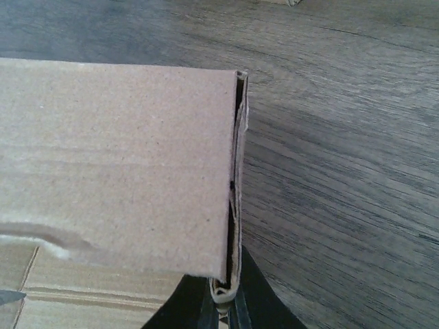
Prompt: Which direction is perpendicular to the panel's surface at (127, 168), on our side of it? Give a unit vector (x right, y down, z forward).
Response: [-0.01, -0.53, -0.85]

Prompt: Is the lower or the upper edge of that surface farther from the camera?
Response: Upper

